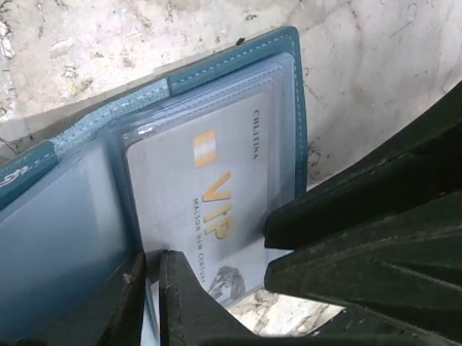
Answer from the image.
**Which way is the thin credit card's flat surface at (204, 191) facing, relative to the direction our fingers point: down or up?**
up

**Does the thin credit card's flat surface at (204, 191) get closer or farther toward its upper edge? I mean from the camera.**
closer

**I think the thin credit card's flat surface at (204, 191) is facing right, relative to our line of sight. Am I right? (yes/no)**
yes

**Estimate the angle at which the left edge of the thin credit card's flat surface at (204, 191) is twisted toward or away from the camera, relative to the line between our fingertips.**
34 degrees toward the camera

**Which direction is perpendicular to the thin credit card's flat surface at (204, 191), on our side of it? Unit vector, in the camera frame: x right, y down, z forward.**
[0.65, 0.32, -0.69]

